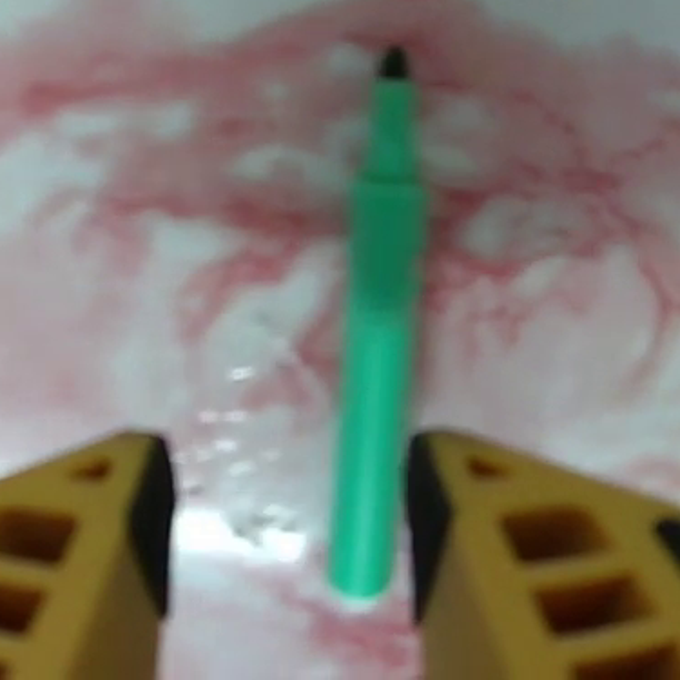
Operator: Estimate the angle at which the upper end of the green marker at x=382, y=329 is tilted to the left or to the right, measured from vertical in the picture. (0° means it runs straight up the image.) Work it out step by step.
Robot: Ends: upper x=396, y=49; lower x=357, y=599
Result: 4° right
